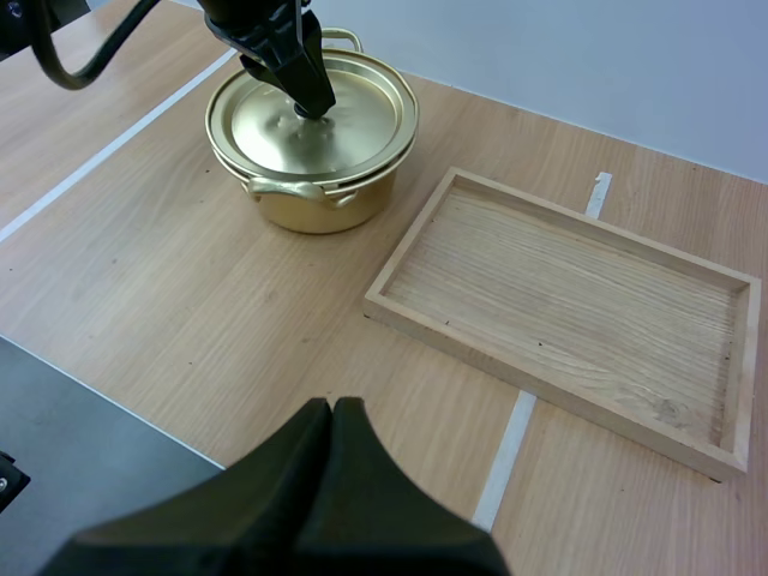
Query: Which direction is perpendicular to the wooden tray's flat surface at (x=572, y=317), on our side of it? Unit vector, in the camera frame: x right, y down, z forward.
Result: [0.01, -0.55, -0.84]
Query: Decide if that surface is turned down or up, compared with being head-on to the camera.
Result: up
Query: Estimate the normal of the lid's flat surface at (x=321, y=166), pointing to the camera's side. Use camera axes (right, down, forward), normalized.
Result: [0.02, -0.56, -0.83]
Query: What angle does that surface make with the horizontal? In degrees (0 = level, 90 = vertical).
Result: 0°
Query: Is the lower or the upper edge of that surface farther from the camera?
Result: upper
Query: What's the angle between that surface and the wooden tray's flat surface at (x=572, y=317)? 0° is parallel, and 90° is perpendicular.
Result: 1°
